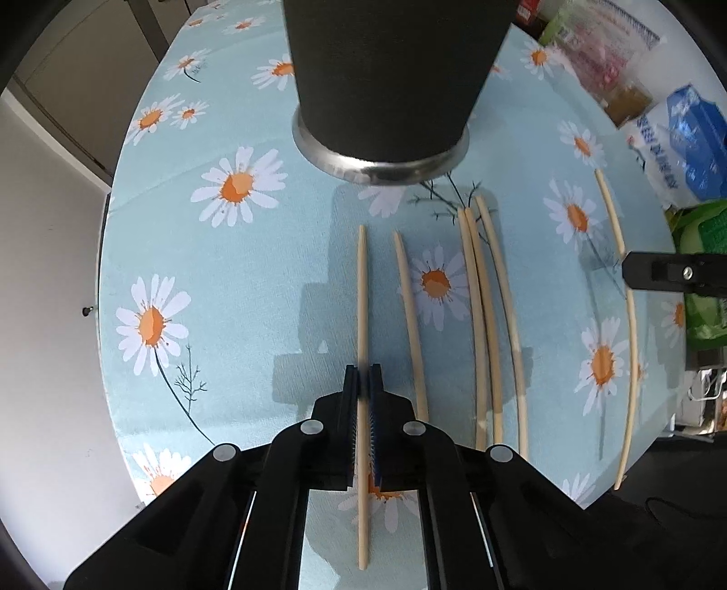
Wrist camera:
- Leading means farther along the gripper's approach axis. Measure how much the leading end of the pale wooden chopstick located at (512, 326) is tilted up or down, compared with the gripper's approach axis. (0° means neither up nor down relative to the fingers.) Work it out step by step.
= Ends: upper (479, 195); lower (523, 459)
Axis, lower to upper (right, down, forward): x=-0.14, y=-0.97, z=0.19
Fingers: x=-0.01, y=-0.23, z=0.97
Result: up by 65°
